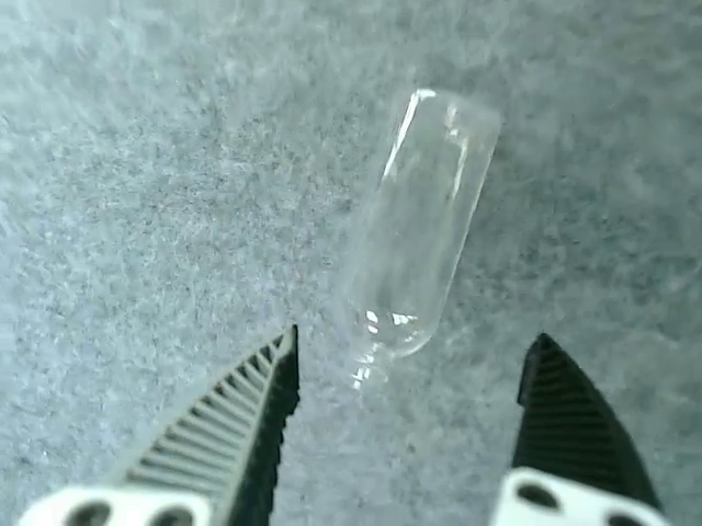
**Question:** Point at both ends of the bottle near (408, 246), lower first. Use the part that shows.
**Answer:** (361, 389) and (458, 95)

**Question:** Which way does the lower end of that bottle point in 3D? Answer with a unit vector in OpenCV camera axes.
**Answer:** x=-0.31, y=0.95, z=0.04

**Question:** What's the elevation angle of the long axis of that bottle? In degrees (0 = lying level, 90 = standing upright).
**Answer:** 0°

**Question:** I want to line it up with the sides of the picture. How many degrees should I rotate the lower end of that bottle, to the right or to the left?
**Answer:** turn it 18° to the right

